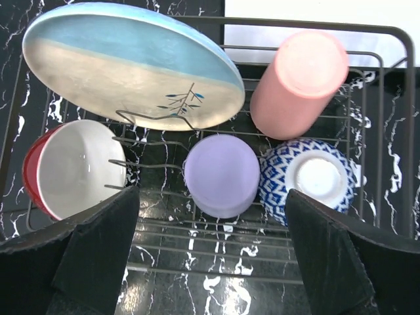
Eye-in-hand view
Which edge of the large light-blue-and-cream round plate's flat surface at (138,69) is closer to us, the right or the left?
Right

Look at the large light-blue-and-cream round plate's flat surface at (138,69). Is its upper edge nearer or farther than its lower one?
Nearer

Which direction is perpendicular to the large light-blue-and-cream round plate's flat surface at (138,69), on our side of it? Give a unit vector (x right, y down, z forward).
(-0.09, 0.96, -0.26)

